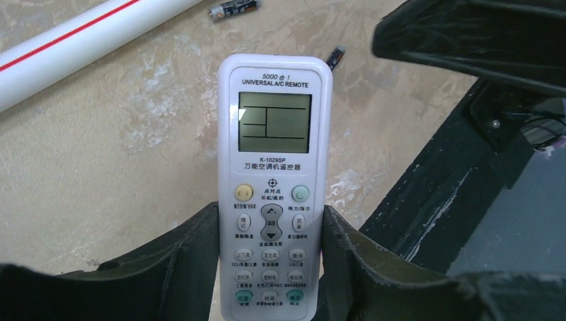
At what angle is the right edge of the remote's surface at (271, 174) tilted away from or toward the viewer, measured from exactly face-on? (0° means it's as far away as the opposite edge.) 1 degree away
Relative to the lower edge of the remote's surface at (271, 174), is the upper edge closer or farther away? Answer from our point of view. closer
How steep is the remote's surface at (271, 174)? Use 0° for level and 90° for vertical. 19 degrees
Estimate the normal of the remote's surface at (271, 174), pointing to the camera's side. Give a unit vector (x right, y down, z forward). (0.06, 0.16, -0.98)
